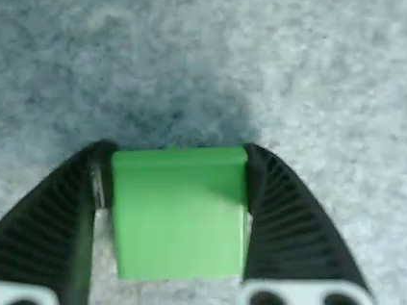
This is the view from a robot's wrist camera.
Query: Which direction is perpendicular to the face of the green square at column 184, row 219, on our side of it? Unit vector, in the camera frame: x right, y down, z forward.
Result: [0.07, 0.40, -0.91]
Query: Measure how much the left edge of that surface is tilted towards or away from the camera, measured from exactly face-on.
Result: towards the camera by 2 degrees
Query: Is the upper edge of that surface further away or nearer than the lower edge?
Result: nearer
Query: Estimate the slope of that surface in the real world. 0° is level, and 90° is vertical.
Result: 3 degrees
